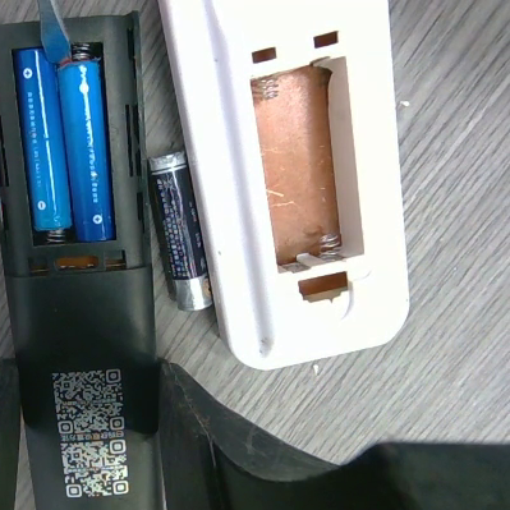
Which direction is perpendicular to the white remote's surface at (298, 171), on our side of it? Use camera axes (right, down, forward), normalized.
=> [0.33, 0.22, -0.92]
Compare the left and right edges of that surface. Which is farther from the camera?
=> the right edge
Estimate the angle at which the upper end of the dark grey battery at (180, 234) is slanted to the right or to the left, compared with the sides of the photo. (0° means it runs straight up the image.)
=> 11 degrees to the left
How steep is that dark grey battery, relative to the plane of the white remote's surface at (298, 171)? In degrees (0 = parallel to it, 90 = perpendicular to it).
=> 3 degrees
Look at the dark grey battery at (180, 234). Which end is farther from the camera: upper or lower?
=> the lower end
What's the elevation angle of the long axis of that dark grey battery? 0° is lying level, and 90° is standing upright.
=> 0 degrees
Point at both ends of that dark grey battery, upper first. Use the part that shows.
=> (165, 154) and (194, 311)
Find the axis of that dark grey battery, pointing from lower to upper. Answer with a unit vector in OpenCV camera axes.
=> [-0.15, -0.96, -0.24]
